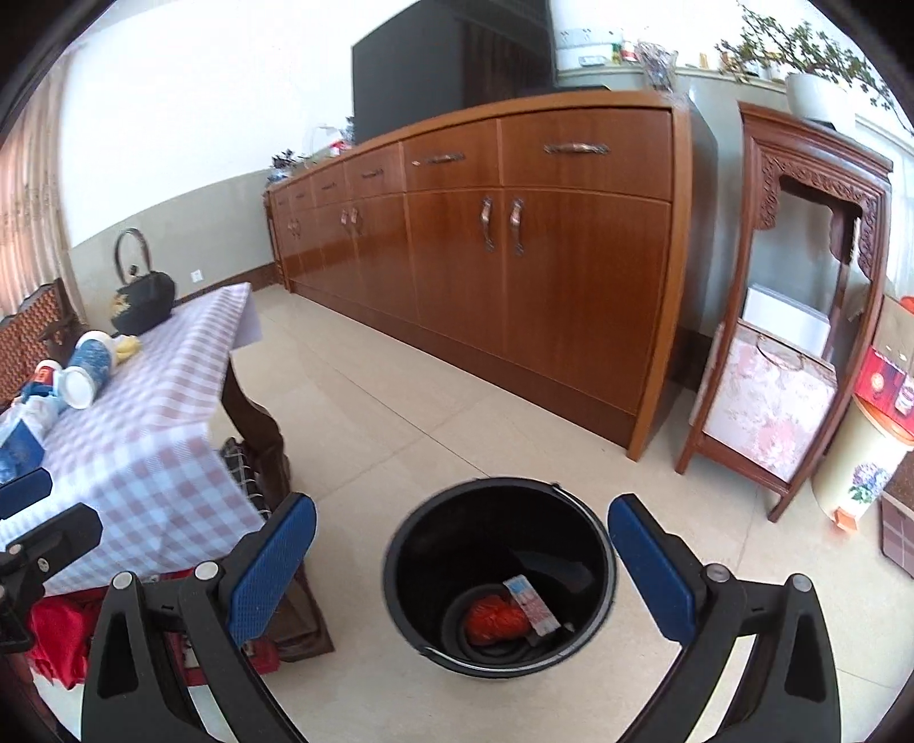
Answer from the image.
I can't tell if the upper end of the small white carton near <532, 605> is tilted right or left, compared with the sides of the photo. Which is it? left
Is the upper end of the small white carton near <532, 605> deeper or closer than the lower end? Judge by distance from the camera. deeper
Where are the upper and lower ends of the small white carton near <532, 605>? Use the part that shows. <512, 576> and <551, 633>
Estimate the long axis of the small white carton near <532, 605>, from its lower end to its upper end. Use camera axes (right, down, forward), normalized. x=-0.42, y=-0.45, z=0.79
